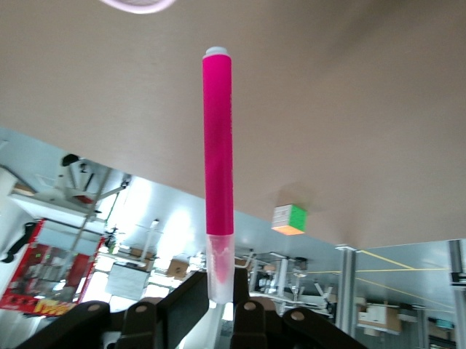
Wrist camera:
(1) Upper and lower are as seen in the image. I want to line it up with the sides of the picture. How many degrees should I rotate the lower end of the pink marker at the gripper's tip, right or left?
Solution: turn it 1° left
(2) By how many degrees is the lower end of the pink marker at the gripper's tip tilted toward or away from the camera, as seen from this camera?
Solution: 3° away
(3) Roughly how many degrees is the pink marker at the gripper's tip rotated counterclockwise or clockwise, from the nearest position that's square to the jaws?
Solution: 0°
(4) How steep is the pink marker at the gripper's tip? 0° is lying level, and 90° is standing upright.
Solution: 59°
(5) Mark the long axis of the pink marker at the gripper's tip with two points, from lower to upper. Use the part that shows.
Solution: (221, 303) and (215, 47)
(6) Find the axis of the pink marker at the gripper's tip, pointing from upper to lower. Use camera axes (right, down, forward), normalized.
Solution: (0.02, 1.00, 0.05)
